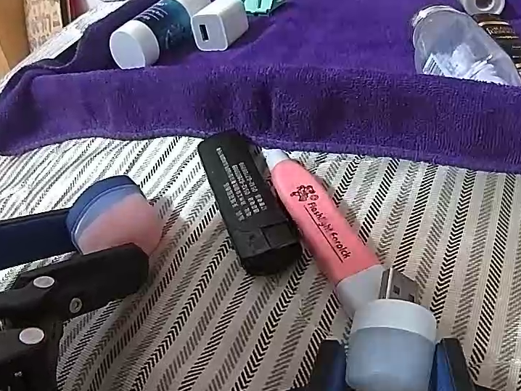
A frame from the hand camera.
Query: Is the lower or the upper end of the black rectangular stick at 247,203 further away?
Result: Upper
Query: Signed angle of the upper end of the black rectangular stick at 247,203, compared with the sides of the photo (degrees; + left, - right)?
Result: 22
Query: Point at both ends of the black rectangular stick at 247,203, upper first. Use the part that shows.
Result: 219,132 and 277,274
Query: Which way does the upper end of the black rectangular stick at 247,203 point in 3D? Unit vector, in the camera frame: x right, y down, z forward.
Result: x=-0.28, y=-0.61, z=0.75
